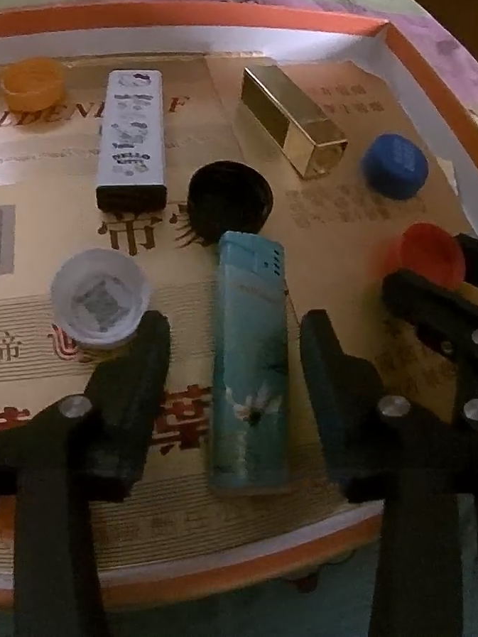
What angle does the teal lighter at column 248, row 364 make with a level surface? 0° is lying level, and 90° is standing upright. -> 4 degrees
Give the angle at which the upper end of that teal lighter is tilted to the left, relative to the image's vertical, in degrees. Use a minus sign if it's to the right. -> -1
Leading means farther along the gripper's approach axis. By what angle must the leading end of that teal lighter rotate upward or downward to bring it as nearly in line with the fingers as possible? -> Turn it 40 degrees downward
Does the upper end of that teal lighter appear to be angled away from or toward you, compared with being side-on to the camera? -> Away from me
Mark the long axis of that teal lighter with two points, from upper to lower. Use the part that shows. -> column 250, row 231 and column 246, row 494
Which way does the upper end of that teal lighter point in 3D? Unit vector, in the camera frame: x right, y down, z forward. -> (0.02, -0.94, 0.35)
